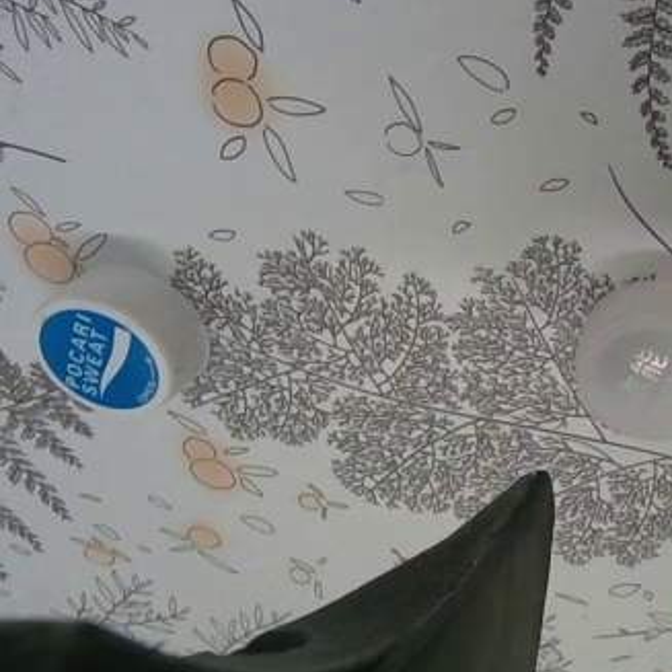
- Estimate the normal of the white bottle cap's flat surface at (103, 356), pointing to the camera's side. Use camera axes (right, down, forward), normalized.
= [-0.37, 0.47, -0.80]
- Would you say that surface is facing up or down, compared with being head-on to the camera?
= down
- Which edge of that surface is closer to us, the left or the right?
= right
